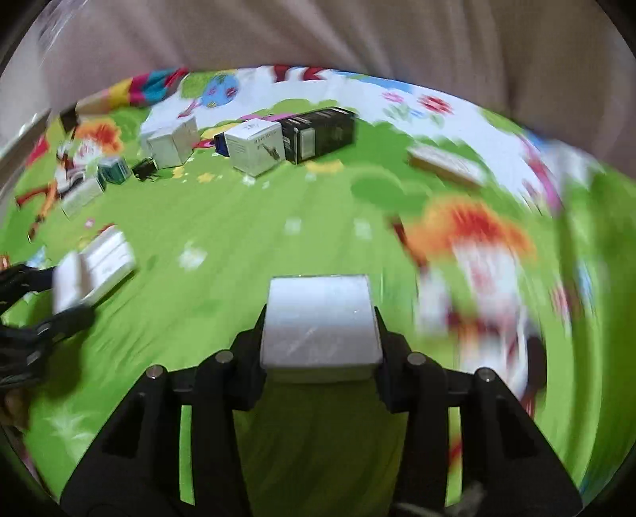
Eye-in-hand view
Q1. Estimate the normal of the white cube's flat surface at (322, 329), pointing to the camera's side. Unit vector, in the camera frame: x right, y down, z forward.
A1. (-0.03, -0.66, -0.75)

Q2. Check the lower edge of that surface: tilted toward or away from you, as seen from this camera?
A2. Toward.

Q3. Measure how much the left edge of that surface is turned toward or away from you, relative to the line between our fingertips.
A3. Away by 2 deg.

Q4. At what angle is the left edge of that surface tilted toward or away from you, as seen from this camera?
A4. Away by 1 deg.

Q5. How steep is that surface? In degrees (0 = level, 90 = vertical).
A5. 4 deg.

